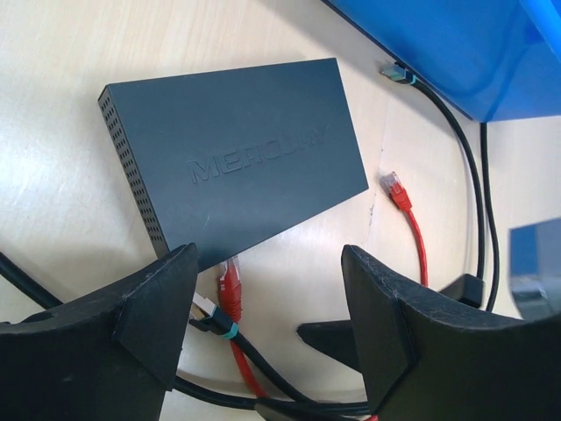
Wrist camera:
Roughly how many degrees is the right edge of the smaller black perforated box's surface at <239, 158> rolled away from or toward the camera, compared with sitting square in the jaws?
38° away from the camera.

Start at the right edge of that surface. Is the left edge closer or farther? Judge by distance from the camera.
Closer.

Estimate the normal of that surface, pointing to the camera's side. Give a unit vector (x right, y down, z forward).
[0.61, -0.05, -0.79]

